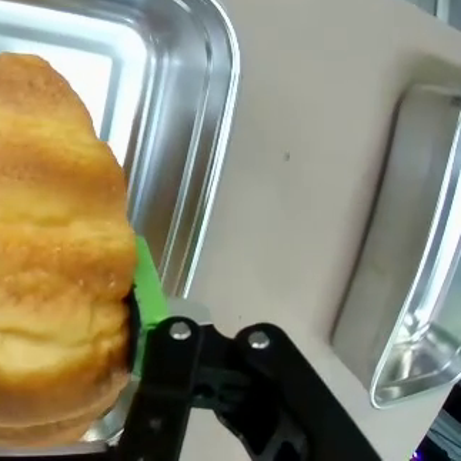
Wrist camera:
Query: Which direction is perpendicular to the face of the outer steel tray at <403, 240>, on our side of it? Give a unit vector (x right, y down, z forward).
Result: [-0.89, -0.10, -0.44]
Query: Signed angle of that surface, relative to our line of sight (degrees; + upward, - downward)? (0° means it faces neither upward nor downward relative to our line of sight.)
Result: 5
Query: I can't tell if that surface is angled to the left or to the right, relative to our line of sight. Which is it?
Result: left
